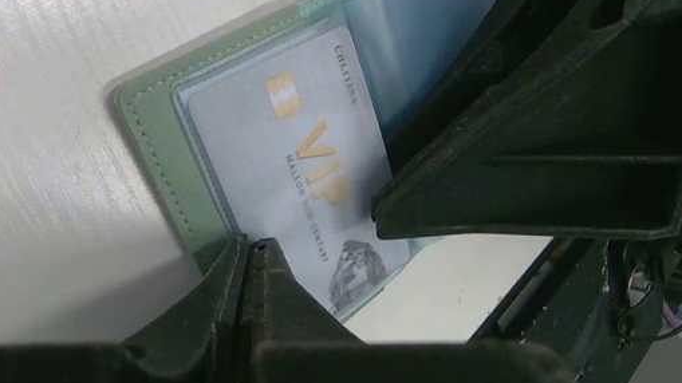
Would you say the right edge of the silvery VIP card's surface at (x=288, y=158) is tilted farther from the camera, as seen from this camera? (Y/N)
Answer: Y
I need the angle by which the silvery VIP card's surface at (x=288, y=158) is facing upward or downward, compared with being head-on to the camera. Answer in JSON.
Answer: {"direction": "down", "degrees": 5}
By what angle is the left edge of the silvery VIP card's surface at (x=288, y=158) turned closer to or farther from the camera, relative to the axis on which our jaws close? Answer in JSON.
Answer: {"direction": "closer", "degrees": 32}
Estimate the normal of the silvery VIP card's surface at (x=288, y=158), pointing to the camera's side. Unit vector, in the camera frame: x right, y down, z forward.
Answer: (0.62, 0.13, -0.77)
